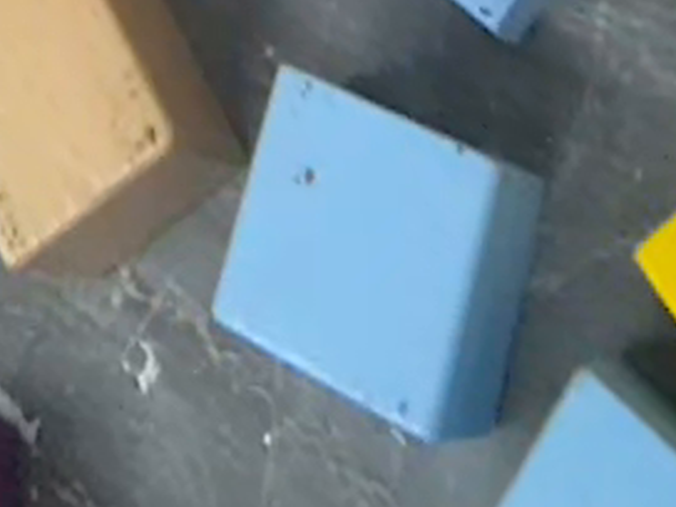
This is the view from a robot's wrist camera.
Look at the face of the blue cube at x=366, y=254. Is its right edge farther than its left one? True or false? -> false
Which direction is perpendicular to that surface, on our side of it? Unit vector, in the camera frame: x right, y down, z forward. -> [-0.28, -0.02, -0.96]
